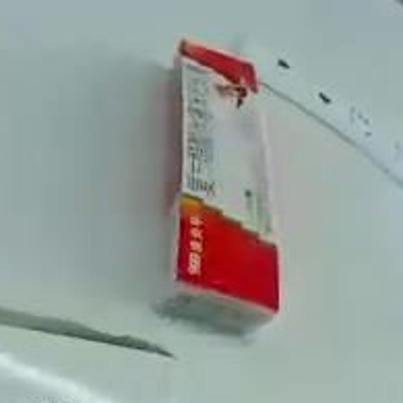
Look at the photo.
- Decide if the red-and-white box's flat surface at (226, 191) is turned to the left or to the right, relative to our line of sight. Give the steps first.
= Normal (right, down, forward): [0.41, -0.55, -0.73]
Result: Right.
